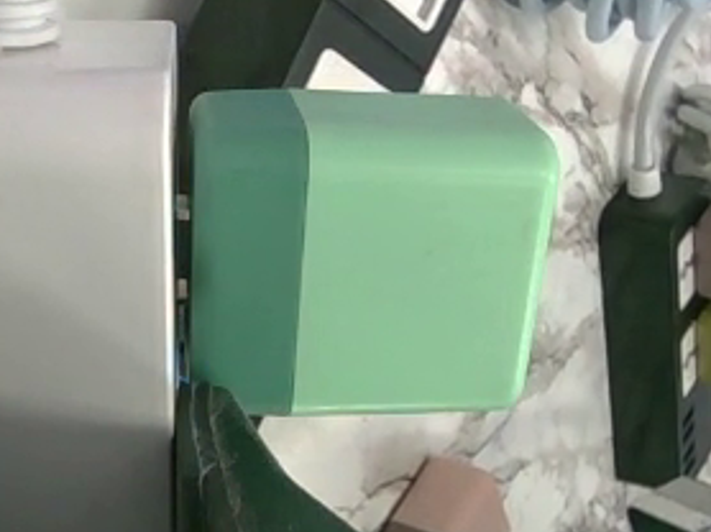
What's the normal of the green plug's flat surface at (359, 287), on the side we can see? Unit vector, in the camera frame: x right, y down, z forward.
x=0.18, y=0.38, z=-0.91
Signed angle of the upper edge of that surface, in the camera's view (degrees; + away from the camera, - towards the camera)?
-24
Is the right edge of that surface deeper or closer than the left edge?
Deeper
